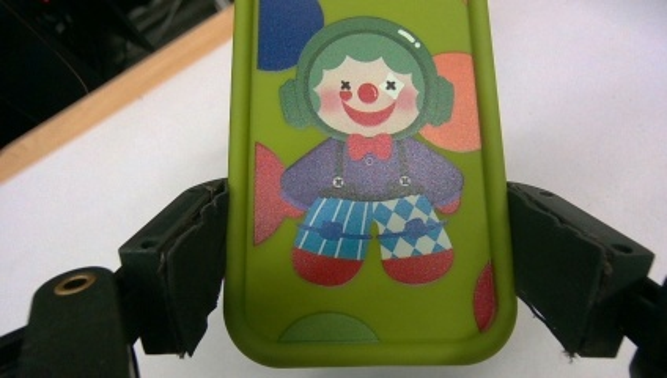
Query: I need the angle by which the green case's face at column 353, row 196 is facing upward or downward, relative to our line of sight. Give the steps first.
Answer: Normal (right, down, forward): (0.02, -0.16, -0.99)
Result: upward by 8 degrees
